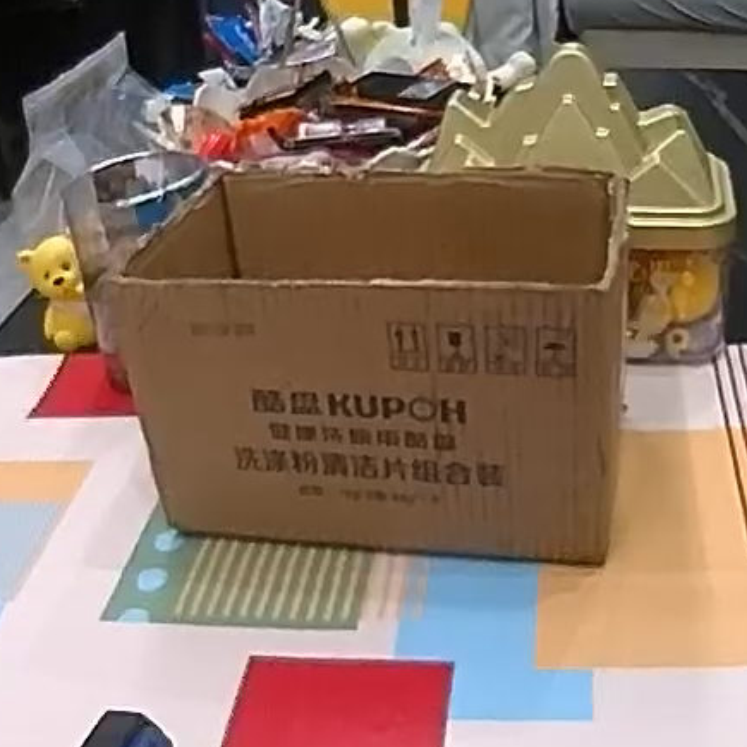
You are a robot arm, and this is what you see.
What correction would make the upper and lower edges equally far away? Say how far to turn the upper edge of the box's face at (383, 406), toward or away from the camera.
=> turn it away from the camera by 34 degrees
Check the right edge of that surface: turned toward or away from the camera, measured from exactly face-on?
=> toward
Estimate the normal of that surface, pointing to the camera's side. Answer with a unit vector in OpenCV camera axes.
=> (-0.26, 0.51, -0.82)
